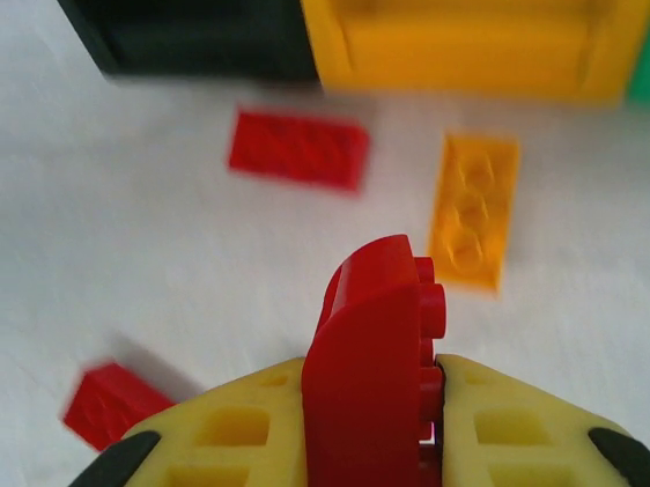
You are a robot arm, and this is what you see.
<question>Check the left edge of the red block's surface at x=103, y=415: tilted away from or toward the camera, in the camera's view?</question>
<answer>Away.</answer>
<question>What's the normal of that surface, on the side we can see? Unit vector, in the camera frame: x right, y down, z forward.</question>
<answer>(-0.34, -0.04, -0.94)</answer>
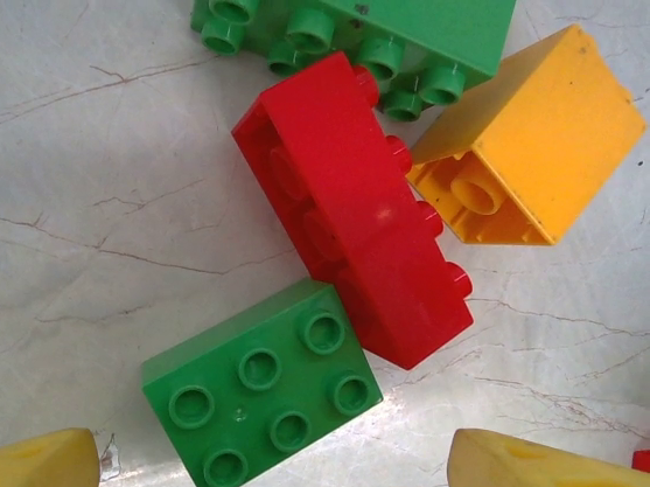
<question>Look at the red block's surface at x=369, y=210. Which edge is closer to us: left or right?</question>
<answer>Left.</answer>
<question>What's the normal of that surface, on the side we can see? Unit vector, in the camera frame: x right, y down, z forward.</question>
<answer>(0.35, 0.03, -0.94)</answer>
